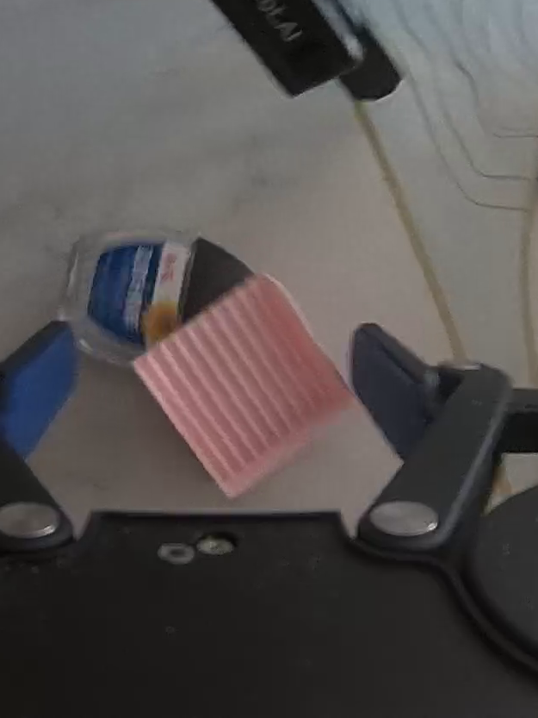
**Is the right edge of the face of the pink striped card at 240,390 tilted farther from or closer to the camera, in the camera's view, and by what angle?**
7 degrees farther.

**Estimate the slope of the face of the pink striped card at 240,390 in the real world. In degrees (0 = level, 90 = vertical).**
10 degrees.

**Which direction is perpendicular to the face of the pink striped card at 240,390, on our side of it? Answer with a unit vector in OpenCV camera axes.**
(0.17, -0.04, -0.99)

